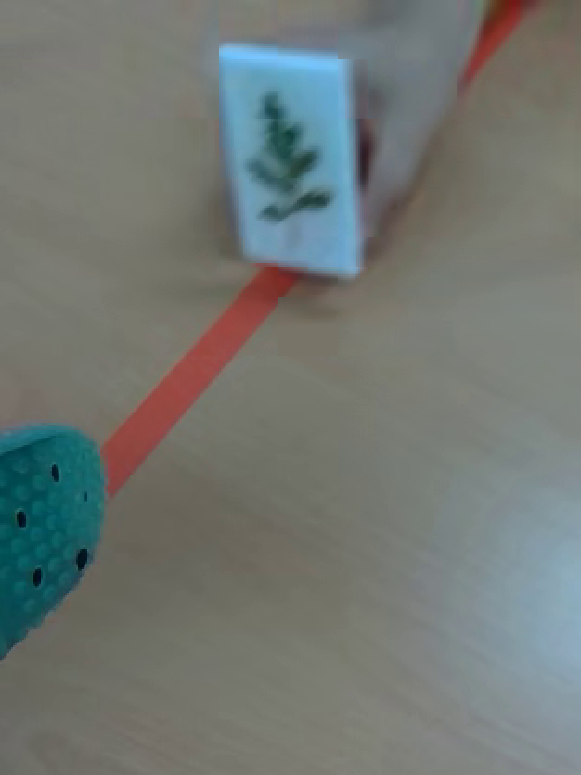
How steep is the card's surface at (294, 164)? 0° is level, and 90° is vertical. 70 degrees.
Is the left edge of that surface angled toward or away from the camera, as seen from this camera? Away from the camera.
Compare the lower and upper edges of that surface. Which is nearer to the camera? The upper edge.
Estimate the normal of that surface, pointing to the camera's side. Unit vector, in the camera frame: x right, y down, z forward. (-0.38, 0.58, -0.72)
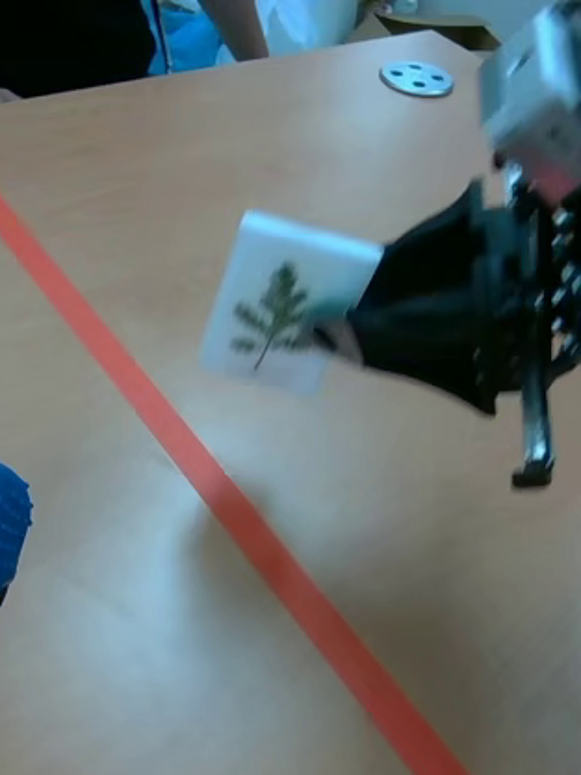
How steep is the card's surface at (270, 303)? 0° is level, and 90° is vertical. 87 degrees.
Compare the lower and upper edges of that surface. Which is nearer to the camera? The upper edge.
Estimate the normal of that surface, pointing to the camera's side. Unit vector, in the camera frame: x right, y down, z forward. (-0.06, 0.66, -0.75)
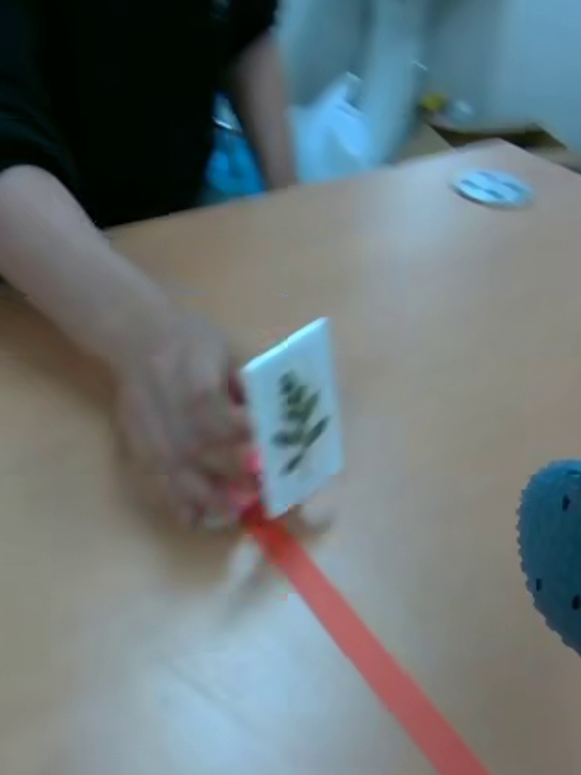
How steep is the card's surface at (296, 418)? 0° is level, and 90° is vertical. 74 degrees.
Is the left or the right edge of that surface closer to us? The left edge.
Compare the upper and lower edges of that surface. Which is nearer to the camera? The upper edge.
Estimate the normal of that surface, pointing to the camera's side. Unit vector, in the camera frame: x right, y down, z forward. (0.76, 0.23, -0.61)
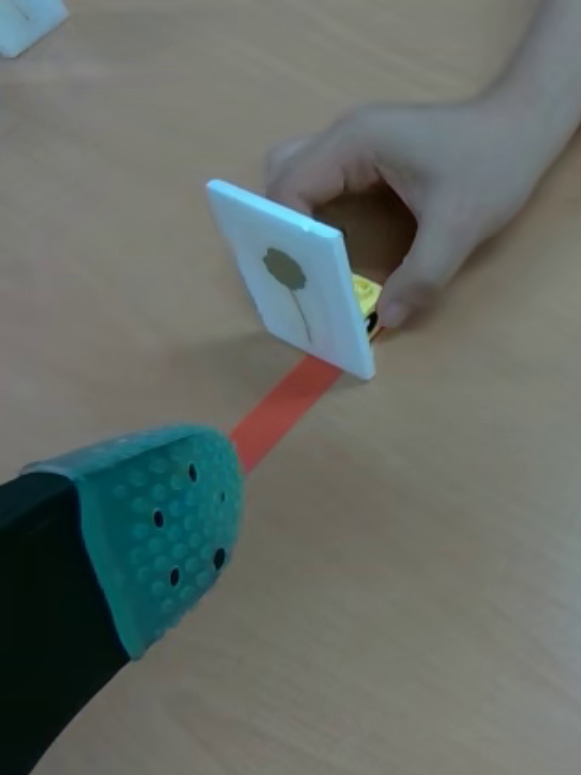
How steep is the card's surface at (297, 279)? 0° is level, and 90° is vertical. 86 degrees.
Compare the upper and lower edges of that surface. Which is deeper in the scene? The lower edge.
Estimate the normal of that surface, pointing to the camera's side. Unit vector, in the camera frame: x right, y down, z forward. (-0.58, 0.73, -0.36)
